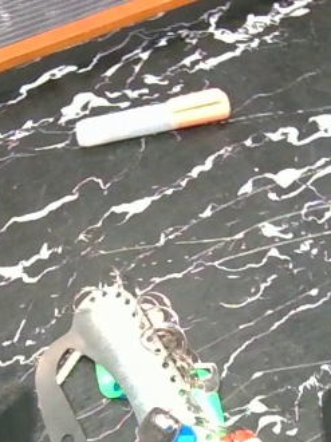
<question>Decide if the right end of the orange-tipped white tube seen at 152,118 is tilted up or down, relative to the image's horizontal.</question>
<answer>up</answer>
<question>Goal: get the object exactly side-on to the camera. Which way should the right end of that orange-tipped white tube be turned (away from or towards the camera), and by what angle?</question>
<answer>turn it away from the camera by 8°</answer>
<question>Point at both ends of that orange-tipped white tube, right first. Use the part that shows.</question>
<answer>229,102 and 76,135</answer>
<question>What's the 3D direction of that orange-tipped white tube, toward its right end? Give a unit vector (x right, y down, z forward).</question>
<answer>(0.97, -0.19, -0.15)</answer>
